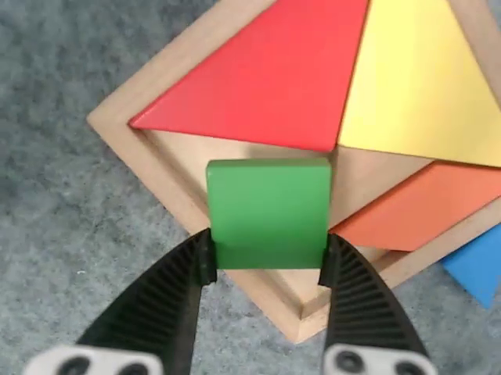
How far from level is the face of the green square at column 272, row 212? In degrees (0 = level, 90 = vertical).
5°.
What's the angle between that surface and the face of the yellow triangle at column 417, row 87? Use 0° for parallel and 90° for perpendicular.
5°.
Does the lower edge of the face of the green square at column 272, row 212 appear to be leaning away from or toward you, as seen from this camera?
Away.
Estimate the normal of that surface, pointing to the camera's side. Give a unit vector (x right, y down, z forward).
[-0.04, 0.37, -0.93]
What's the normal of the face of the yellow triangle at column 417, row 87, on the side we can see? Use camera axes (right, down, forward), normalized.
[0.02, 0.32, -0.95]
